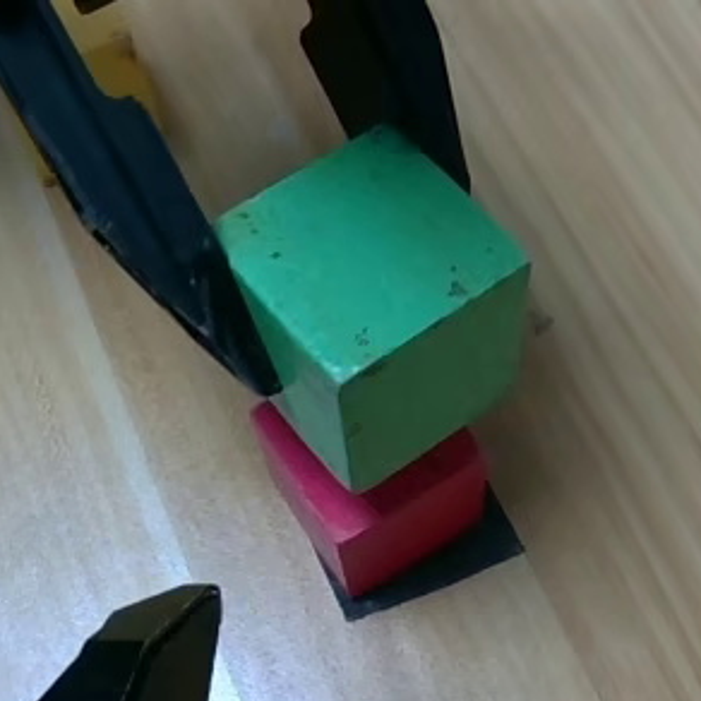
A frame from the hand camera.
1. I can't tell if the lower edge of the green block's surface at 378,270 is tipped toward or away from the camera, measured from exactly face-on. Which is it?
Toward the camera
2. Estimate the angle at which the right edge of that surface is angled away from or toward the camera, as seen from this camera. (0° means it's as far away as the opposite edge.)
3° toward the camera
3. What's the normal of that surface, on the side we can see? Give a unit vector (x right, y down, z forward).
[-0.06, -0.62, -0.78]
